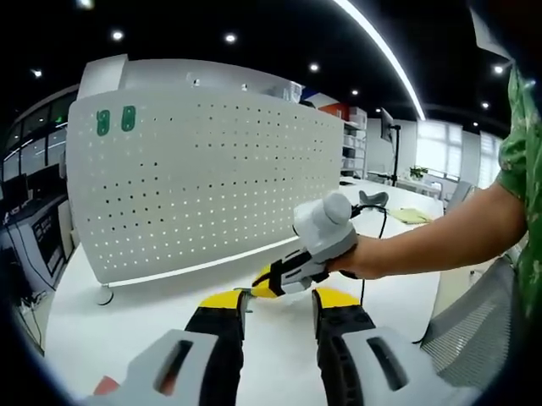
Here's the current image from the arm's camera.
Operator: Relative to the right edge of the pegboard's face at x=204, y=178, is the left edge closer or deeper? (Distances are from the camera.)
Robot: closer
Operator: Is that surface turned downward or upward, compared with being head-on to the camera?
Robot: down
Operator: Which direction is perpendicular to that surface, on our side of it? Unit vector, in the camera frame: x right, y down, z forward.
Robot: x=0.57, y=0.26, z=-0.78
